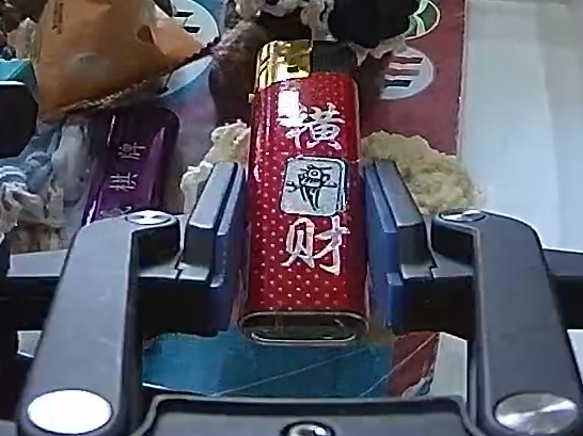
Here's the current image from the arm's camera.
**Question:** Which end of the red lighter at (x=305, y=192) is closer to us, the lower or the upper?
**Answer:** the lower end

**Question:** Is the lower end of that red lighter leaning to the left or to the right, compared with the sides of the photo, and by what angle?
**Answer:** to the right by 1°

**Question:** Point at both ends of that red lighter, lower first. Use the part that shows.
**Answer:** (x=308, y=343) and (x=303, y=41)

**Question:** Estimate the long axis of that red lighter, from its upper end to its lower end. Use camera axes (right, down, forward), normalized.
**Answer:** x=0.00, y=0.79, z=-0.61

